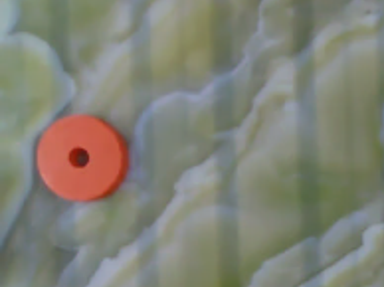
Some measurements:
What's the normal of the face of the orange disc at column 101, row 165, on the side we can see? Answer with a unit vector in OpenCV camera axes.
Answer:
x=-0.39, y=-0.12, z=-0.91
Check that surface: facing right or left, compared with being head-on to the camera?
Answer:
Left
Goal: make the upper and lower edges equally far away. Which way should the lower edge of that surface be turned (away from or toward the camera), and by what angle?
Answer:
Turn it 6 degrees away from the camera
